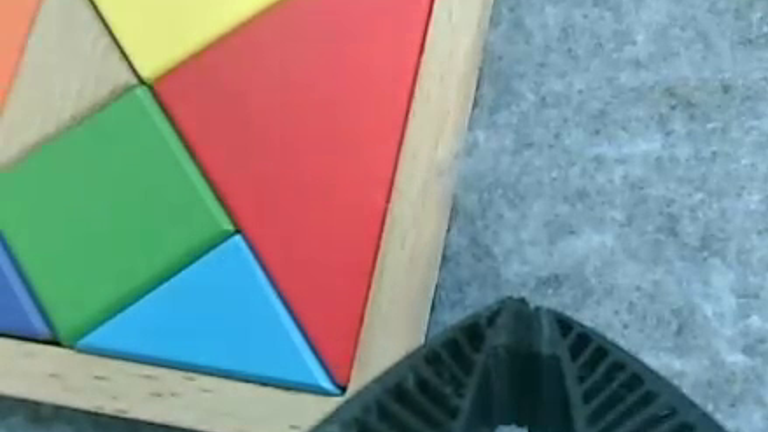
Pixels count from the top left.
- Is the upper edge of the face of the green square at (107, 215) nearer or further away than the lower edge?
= further away
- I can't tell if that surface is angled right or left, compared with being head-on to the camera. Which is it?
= left
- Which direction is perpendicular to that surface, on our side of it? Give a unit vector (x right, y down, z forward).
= x=-0.26, y=-0.19, z=-0.95
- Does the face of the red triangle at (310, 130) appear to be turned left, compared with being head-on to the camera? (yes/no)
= yes
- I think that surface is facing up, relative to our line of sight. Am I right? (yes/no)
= yes
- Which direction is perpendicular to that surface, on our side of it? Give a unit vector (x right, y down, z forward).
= x=-0.24, y=-0.19, z=-0.95
